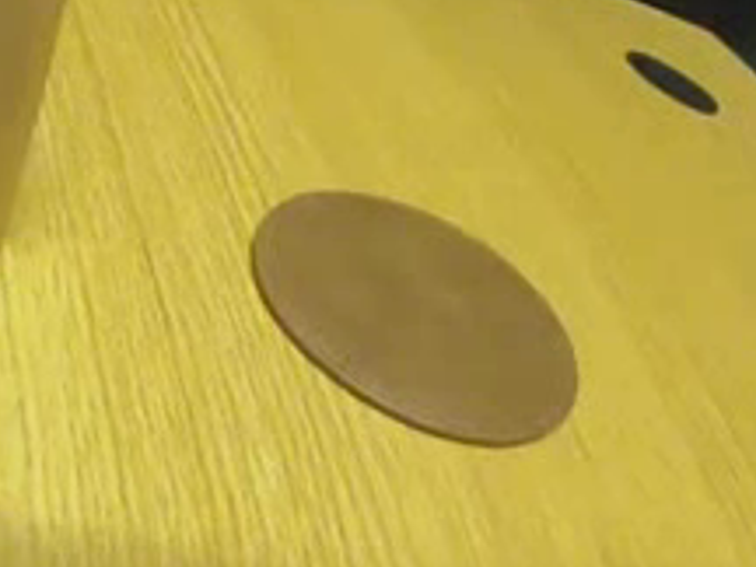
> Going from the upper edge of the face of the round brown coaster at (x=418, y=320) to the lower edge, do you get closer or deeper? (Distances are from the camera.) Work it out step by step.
Normal (right, down, forward): (0.45, -0.69, -0.56)
Result: Closer
